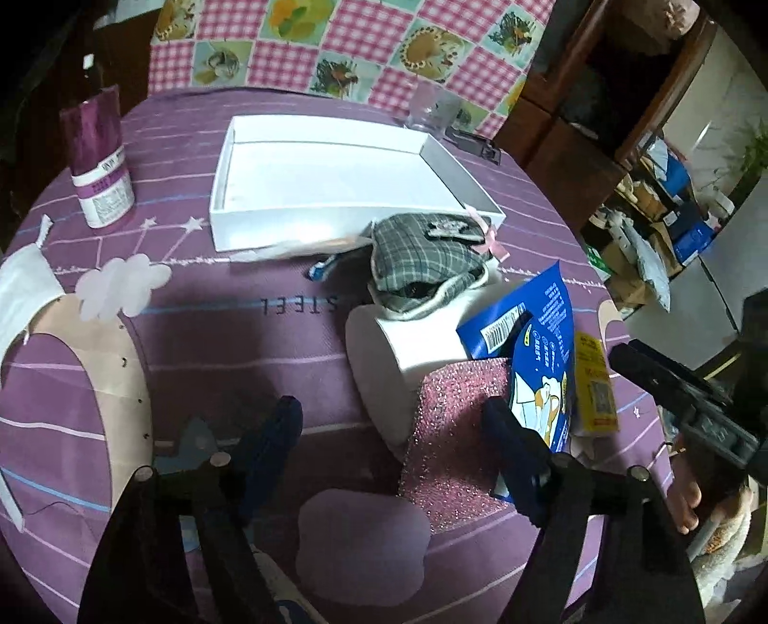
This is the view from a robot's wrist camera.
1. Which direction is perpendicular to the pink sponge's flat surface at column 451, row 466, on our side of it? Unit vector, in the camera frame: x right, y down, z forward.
x=0.21, y=0.21, z=-0.95
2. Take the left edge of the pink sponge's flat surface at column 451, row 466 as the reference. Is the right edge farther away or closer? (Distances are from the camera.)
Farther away.
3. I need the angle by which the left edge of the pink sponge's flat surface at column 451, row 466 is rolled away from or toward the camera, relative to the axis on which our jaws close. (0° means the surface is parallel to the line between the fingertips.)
Toward the camera by 13°.
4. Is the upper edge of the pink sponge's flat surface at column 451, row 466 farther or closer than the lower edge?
Closer.
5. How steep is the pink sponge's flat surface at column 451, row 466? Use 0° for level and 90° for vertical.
46°.
